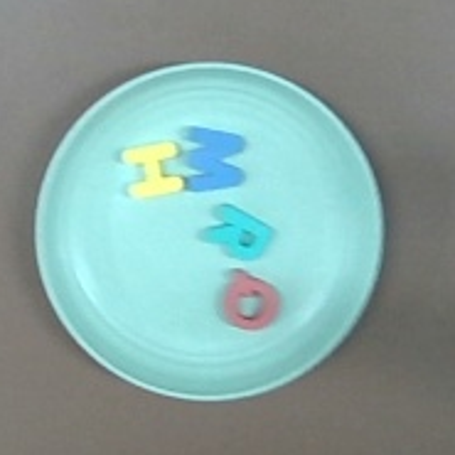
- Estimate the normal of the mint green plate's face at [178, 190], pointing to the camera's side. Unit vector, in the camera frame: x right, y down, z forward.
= (0.06, 0.17, -0.98)
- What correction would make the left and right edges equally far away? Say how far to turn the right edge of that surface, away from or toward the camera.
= 0 degrees.
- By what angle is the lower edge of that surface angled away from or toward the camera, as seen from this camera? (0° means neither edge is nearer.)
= Away by 8 degrees.
